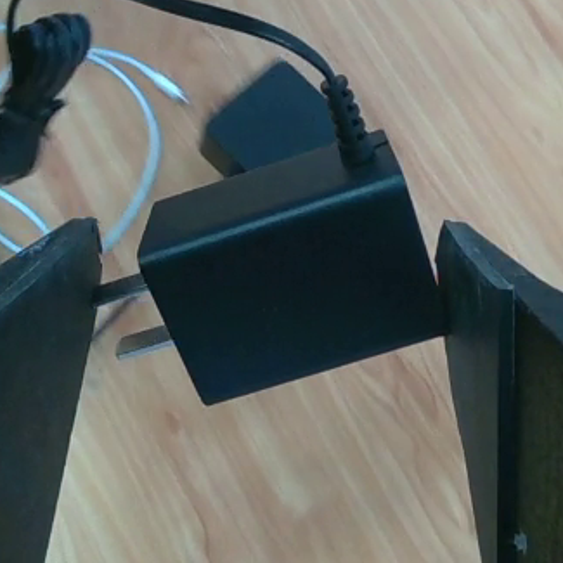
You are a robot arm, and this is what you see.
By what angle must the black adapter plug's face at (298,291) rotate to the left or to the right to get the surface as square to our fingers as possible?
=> turn it 4° left
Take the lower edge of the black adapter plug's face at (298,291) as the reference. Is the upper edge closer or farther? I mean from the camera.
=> closer
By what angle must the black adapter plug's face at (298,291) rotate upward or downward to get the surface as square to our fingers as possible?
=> turn it 33° down
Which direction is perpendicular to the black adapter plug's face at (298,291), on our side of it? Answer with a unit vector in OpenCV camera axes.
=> [0.03, 0.45, -0.89]
